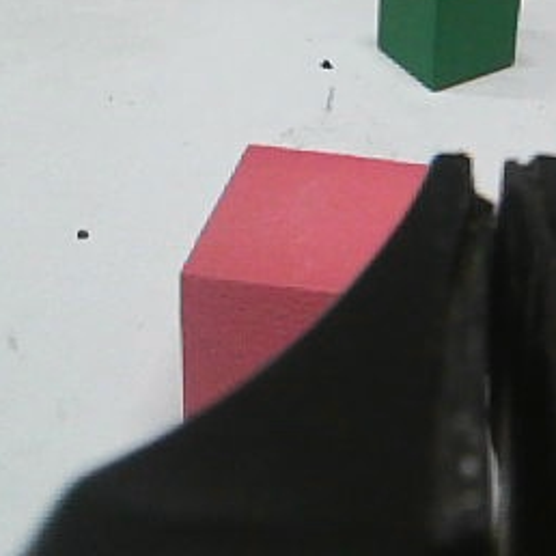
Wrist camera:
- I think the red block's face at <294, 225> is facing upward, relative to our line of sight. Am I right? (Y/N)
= Y
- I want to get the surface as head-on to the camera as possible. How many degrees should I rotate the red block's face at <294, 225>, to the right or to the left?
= turn it 1° to the right
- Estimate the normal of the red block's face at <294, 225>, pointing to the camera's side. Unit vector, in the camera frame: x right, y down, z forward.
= (-0.02, -0.77, -0.64)
